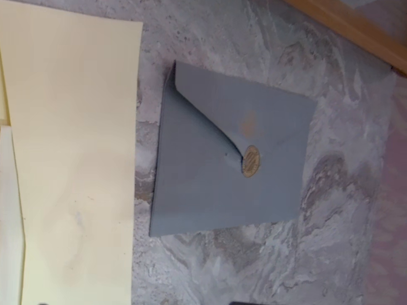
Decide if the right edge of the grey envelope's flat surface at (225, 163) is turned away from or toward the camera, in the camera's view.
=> away
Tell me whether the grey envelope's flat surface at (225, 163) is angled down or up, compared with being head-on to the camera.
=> down
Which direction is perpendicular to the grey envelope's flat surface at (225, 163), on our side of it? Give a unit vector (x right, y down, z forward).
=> (0.87, 0.12, -0.49)
